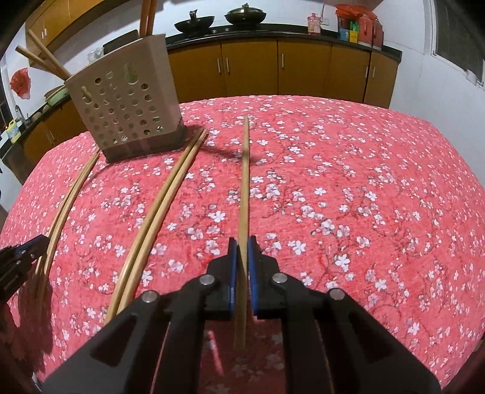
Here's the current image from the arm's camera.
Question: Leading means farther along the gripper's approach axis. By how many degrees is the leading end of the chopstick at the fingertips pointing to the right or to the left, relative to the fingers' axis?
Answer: right by 2°

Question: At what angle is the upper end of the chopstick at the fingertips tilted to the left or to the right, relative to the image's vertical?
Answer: right by 2°

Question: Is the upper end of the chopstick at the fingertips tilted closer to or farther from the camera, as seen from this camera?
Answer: farther

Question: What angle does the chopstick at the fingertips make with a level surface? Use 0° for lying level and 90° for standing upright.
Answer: 1°

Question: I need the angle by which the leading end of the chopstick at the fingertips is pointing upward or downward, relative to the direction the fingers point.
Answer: up by 34°

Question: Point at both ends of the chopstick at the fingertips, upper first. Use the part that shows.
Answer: [246, 115] and [240, 349]

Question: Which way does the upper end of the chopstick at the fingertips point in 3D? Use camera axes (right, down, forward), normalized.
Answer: (0.03, -0.75, 0.66)

